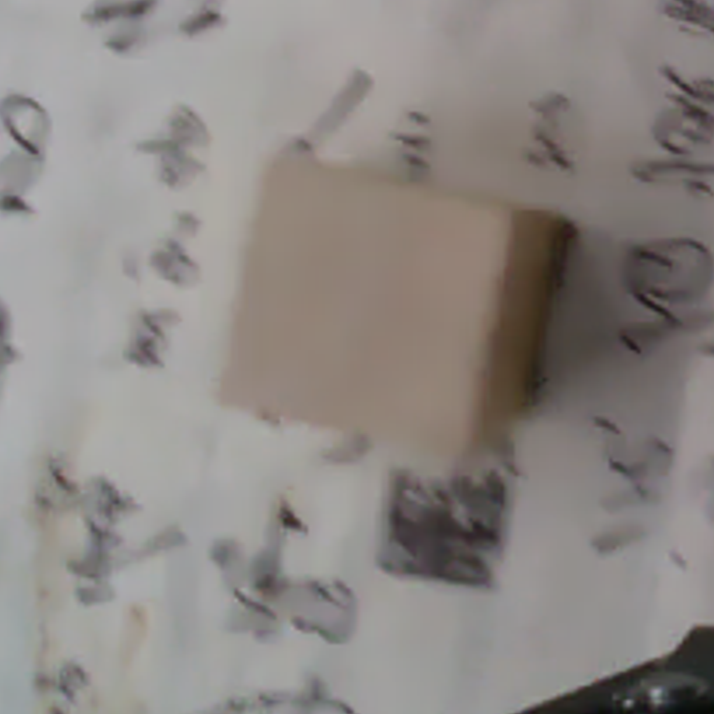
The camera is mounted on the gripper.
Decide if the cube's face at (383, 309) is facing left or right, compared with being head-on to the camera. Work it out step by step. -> Normal (right, down, forward): [-0.30, 0.07, -0.95]
Result: left
